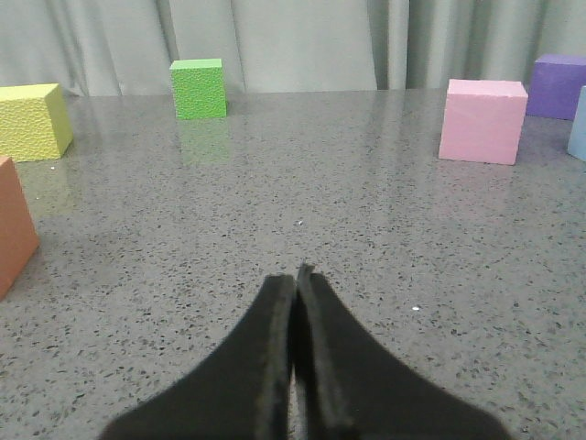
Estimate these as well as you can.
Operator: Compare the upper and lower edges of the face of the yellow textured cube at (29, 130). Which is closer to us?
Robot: Upper.
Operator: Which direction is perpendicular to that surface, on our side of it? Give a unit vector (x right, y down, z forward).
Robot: [0.25, 0.47, -0.84]
